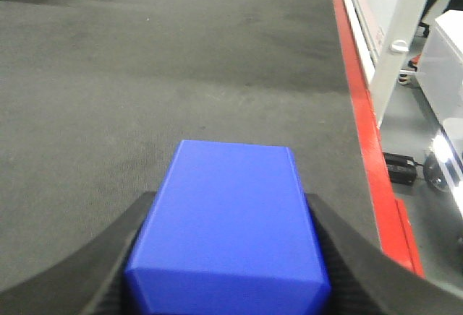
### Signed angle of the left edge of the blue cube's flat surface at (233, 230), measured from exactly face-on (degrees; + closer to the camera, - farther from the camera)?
5

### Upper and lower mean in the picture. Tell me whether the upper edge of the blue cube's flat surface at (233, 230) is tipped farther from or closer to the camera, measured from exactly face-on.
Farther

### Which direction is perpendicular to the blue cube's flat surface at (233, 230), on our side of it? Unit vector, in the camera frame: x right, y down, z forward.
(0.06, -0.85, -0.53)

